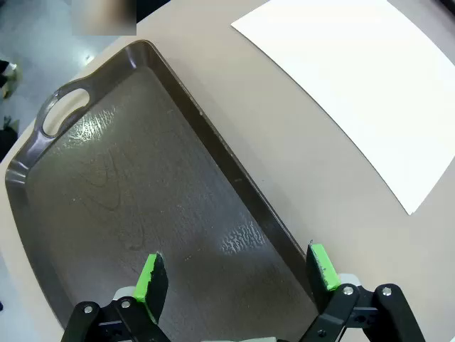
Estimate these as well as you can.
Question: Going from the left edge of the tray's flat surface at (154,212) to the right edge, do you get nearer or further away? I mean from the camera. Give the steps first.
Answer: Normal (right, down, forward): (-0.14, -0.16, -0.98)
Result: nearer

